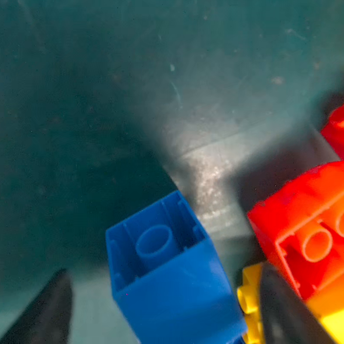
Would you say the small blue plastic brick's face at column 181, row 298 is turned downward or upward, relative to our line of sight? downward
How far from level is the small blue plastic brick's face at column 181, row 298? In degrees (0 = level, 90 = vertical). 3°
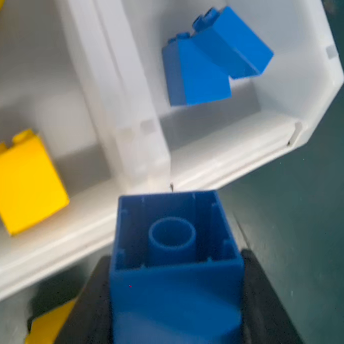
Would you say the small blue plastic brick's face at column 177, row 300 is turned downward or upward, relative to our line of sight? downward
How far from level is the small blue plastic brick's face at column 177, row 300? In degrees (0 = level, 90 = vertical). 17°
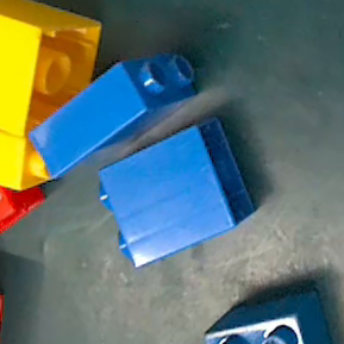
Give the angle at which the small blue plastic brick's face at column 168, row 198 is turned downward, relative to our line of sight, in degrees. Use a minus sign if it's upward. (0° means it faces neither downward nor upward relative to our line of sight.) 16
